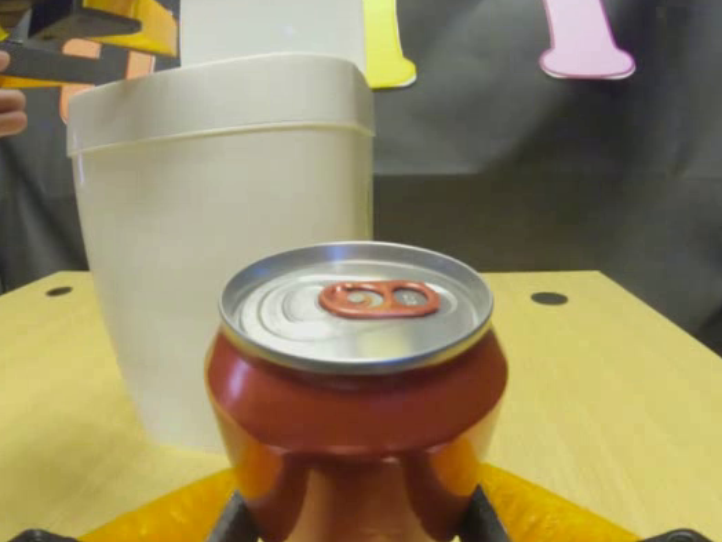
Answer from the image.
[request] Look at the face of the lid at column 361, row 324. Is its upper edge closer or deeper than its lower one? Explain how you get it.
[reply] Normal (right, down, forward): (0.01, -0.88, -0.47)
Result: deeper
